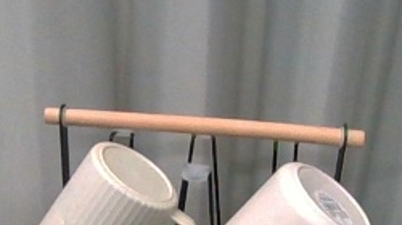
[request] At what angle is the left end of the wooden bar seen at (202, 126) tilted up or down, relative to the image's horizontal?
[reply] Up by 4 degrees.
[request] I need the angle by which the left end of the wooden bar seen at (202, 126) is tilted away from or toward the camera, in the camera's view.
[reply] Away by 4 degrees.
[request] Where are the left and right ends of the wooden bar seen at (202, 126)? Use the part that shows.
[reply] (44, 114) and (364, 138)
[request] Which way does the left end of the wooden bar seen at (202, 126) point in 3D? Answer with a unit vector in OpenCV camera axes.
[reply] [-0.99, -0.08, 0.07]
